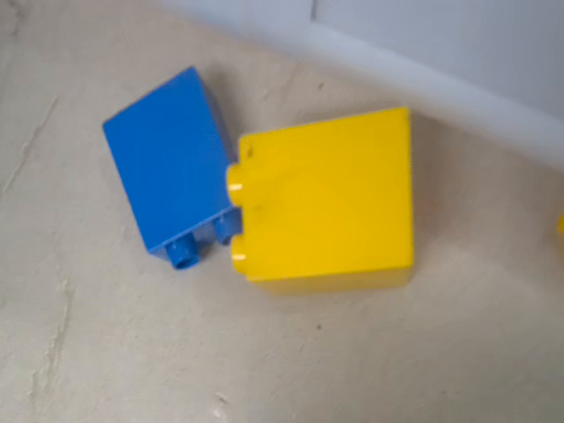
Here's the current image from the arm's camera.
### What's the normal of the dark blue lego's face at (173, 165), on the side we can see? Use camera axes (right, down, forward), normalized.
x=-0.23, y=-0.27, z=-0.93

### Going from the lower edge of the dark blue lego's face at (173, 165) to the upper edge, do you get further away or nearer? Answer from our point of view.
Further away

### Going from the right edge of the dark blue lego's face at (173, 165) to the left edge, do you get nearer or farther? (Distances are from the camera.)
Farther

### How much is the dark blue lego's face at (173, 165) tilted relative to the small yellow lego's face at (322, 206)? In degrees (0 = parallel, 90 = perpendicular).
0 degrees

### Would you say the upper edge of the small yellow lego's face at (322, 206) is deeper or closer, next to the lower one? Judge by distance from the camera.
Deeper

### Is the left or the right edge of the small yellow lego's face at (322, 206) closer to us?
Right

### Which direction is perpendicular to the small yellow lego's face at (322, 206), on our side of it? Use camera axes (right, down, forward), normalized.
x=-0.23, y=-0.27, z=-0.94

